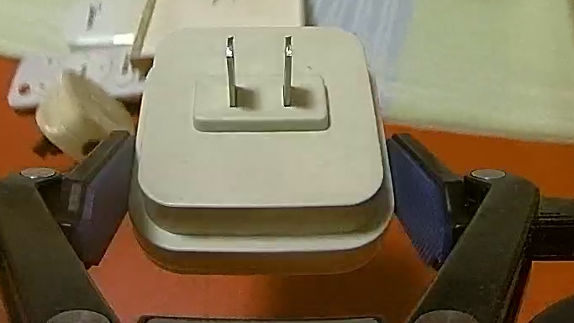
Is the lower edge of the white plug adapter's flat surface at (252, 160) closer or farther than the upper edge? closer
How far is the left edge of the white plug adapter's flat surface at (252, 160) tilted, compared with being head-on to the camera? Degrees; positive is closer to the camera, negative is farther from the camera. -3
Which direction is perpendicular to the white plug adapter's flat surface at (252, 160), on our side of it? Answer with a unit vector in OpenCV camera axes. [-0.01, -0.55, -0.83]
